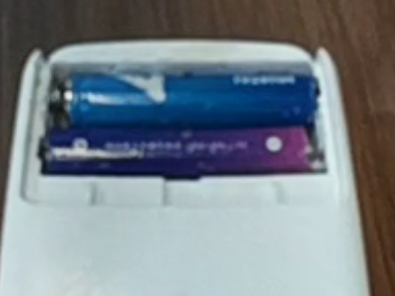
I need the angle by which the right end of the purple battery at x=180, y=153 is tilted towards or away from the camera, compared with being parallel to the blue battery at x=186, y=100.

1 degree away from the camera

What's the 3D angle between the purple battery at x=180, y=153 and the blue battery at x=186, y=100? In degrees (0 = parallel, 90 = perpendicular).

2 degrees

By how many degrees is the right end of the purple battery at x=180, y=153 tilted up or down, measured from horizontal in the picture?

0 degrees

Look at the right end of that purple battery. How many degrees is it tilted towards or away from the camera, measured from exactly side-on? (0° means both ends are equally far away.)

1 degree away from the camera

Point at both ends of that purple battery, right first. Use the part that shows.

x=317, y=151 and x=44, y=151

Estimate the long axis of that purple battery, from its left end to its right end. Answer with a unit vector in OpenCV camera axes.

[1.00, 0.00, 0.04]

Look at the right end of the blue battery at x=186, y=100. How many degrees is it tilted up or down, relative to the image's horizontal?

1 degree down

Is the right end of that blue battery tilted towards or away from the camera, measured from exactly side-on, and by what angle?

0 degrees

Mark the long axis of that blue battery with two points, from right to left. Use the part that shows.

x=317, y=101 and x=54, y=98

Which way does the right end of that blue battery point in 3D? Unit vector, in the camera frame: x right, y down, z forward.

[1.00, 0.01, 0.02]

